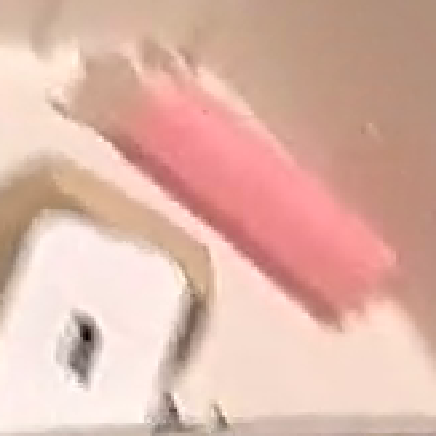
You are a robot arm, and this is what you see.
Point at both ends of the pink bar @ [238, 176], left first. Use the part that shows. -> [89, 55] and [380, 304]
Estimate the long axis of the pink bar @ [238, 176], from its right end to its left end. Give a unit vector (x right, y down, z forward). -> x=-0.71, y=-0.64, z=0.29
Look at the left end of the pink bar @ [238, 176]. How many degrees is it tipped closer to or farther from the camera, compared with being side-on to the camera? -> farther by 17°
